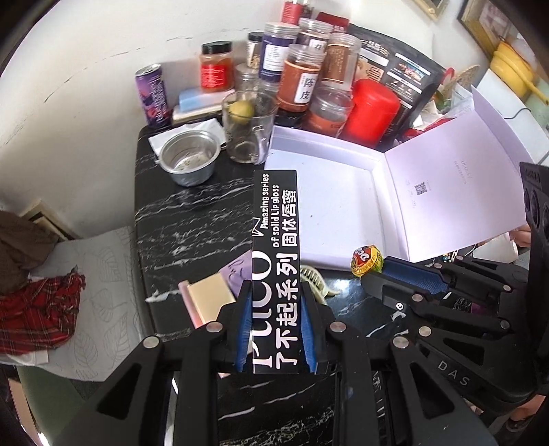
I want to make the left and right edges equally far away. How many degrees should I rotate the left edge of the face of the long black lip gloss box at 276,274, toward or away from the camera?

turn it 4° away from the camera

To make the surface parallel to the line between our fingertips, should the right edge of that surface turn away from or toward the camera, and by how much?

turn it 3° toward the camera

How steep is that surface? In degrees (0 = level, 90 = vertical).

14°

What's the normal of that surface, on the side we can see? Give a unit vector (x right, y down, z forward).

x=0.07, y=-0.24, z=-0.97

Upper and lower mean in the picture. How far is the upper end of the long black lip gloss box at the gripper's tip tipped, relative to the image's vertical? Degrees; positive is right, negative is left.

-1

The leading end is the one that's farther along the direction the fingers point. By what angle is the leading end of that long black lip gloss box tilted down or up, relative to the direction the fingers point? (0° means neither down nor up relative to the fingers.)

64° up

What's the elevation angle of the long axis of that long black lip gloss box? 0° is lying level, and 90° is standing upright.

13°

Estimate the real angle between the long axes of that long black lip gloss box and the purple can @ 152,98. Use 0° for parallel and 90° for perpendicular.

75°

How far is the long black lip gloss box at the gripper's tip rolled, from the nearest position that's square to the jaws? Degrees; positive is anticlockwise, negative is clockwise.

1

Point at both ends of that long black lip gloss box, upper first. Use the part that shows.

274,169 and 276,374

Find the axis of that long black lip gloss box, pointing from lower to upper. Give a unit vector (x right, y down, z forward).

x=-0.01, y=-0.97, z=0.23

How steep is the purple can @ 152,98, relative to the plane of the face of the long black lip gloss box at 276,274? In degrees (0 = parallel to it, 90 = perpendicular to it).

75°

